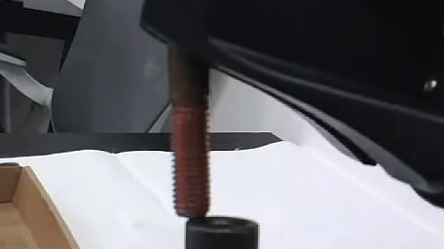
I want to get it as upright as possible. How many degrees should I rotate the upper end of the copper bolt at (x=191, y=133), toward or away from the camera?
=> turn it toward the camera by 18 degrees
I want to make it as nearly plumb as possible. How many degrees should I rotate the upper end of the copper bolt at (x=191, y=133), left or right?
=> turn it right by 19 degrees
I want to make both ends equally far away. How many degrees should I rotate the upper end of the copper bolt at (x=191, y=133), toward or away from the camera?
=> turn it away from the camera by 3 degrees
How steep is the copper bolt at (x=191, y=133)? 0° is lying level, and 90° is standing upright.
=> 65 degrees
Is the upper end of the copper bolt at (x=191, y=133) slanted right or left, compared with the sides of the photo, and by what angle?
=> left by 1 degree
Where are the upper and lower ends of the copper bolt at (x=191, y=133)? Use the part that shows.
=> (x=189, y=46) and (x=192, y=217)
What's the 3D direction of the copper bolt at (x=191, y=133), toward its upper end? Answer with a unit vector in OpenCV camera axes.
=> [-0.01, -1.00, -0.03]
